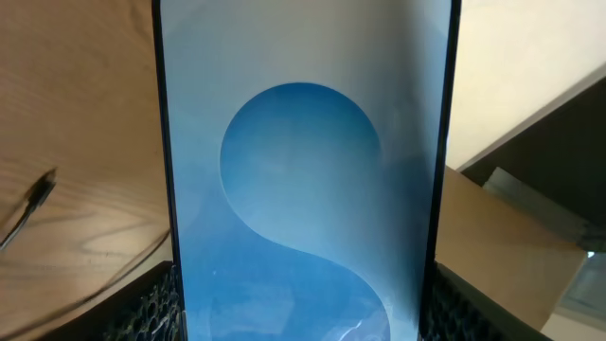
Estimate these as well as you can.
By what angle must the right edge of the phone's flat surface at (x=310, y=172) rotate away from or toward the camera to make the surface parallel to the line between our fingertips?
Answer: Turn it toward the camera by 1°
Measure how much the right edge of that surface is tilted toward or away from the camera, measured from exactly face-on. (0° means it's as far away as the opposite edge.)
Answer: Away by 1°
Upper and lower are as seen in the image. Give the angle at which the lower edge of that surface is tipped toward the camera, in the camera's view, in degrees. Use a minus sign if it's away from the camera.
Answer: -10
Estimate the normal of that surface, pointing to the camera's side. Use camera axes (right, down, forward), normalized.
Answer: x=0.00, y=0.17, z=-0.99
